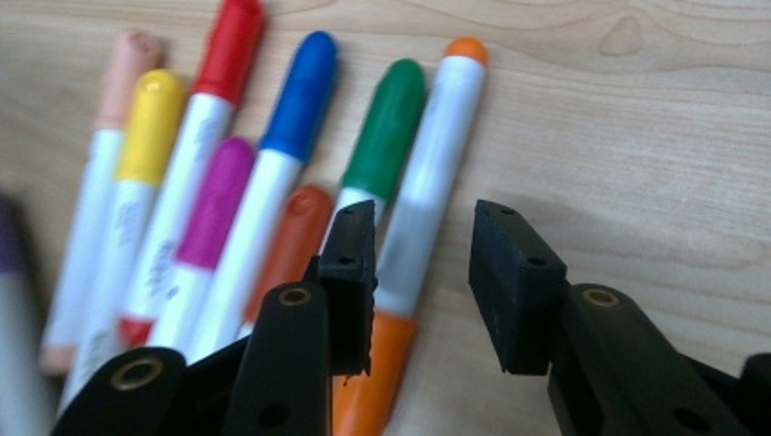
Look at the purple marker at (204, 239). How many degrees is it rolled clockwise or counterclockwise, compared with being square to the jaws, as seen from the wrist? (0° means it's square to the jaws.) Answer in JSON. {"direction": "clockwise", "degrees": 17}
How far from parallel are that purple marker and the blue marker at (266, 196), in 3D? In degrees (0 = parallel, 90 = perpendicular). 3 degrees
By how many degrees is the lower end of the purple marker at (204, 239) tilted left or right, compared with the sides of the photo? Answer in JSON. {"direction": "left", "degrees": 19}
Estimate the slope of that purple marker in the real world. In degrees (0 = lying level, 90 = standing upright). 0 degrees
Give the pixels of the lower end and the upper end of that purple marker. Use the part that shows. (167, 350) and (239, 138)
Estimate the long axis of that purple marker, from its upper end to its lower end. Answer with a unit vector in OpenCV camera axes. (-0.27, 0.95, -0.13)
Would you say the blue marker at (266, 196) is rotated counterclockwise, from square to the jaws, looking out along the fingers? no
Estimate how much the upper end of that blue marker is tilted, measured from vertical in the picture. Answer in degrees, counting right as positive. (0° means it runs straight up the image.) 21
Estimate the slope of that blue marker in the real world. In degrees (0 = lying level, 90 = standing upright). 1 degree
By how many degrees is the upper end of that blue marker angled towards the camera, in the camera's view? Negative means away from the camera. -5
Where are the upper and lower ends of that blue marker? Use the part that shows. (330, 35) and (201, 365)
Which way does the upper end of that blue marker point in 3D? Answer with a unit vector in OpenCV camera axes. (0.33, -0.94, 0.13)
